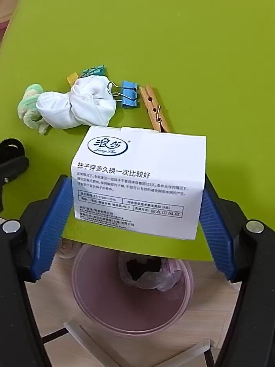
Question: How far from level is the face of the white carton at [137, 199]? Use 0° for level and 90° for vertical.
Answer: 32°

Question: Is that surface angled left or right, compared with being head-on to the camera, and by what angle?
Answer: 15° left

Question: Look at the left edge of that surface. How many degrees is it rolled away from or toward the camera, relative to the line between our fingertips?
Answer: 15° away

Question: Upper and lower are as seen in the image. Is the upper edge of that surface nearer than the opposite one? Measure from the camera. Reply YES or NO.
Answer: YES

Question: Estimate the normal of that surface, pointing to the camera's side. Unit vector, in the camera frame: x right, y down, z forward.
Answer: (-0.23, 0.47, -0.85)

